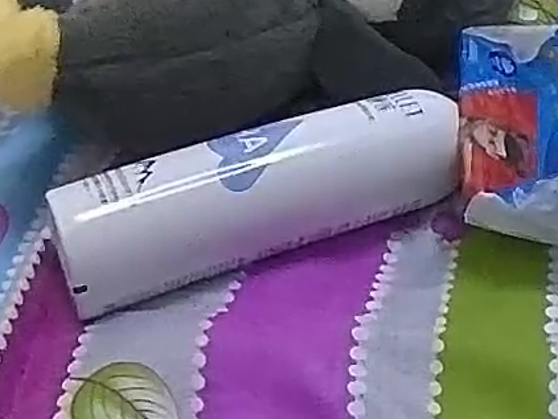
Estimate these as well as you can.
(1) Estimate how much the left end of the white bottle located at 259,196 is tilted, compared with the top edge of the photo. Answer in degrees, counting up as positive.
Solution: -17
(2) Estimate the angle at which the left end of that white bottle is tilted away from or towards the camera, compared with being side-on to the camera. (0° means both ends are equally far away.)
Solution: towards by 17°
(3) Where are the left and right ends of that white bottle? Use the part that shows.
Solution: 60,262 and 463,138
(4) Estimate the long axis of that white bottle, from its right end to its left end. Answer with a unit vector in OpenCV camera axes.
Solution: [-0.92, 0.26, -0.30]
